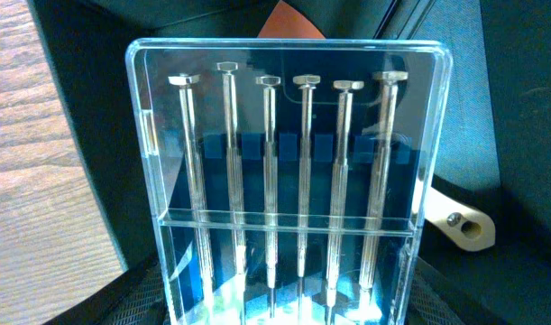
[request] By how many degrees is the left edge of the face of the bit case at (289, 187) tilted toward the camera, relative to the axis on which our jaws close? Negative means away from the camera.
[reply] -2
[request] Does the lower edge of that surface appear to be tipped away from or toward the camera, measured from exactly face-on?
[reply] away
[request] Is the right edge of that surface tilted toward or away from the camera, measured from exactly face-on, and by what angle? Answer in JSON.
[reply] {"direction": "toward", "degrees": 3}
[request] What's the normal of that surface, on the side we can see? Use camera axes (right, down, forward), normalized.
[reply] x=-0.09, y=0.25, z=-0.97
